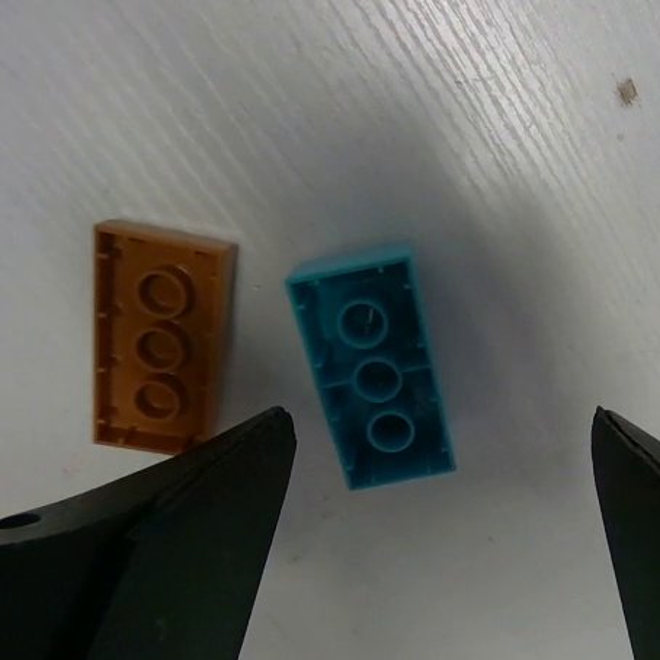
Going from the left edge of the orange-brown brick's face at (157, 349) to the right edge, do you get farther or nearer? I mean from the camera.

Nearer.

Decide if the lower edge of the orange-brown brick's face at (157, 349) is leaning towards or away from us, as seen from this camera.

Away.

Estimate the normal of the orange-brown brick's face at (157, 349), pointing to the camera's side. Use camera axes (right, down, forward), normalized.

(-0.25, 0.26, -0.93)

